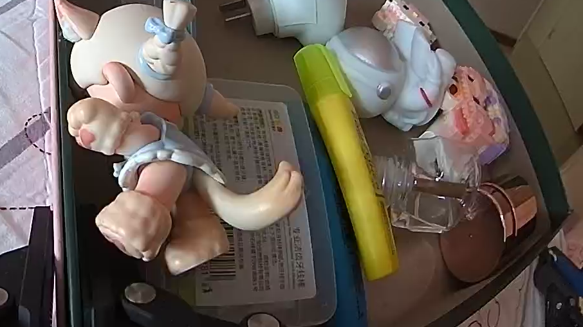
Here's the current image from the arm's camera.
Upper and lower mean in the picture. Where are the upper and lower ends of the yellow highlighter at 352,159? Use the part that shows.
307,45 and 381,277

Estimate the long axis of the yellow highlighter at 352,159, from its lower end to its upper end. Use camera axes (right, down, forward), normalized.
x=-0.29, y=-0.91, z=0.29

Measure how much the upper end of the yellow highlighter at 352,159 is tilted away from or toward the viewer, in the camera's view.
16 degrees away from the viewer

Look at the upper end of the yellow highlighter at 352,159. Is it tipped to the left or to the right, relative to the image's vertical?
To the left

